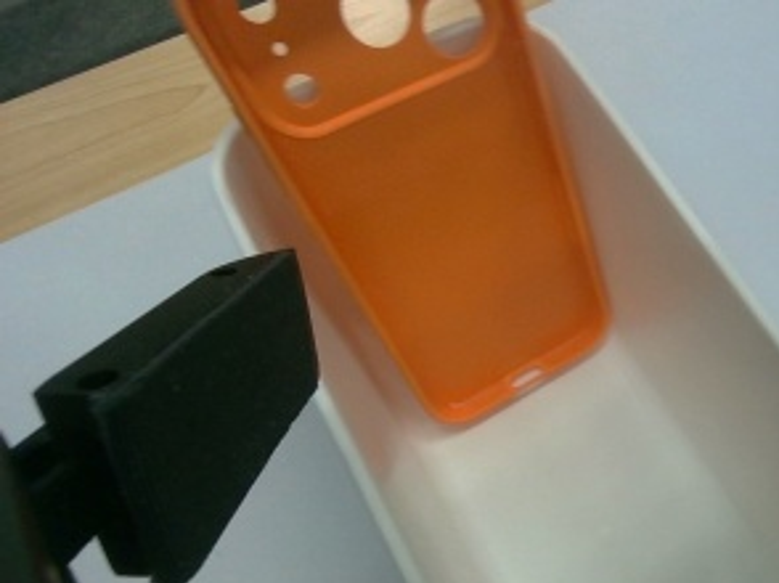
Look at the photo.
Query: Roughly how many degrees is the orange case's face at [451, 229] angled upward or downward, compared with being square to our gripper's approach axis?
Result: 15 deg down
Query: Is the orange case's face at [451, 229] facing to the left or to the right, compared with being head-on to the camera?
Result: right
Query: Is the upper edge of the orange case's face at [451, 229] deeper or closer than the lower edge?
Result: closer
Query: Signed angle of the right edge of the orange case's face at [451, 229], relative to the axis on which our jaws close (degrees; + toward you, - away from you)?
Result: -25
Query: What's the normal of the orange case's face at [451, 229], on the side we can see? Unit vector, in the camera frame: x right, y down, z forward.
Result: (0.18, 0.45, -0.88)
